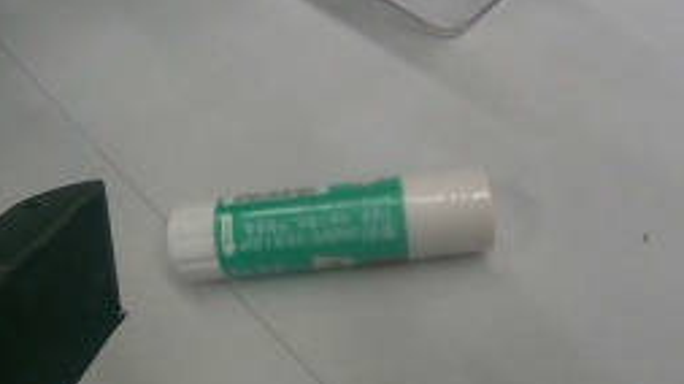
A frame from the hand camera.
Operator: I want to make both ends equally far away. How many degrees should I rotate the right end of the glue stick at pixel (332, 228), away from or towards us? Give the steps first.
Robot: Ends: right (492, 206); left (169, 249)
Axis, left to right (right, down, forward): x=0.99, y=-0.13, z=-0.07
Result: turn it away from us by 6 degrees
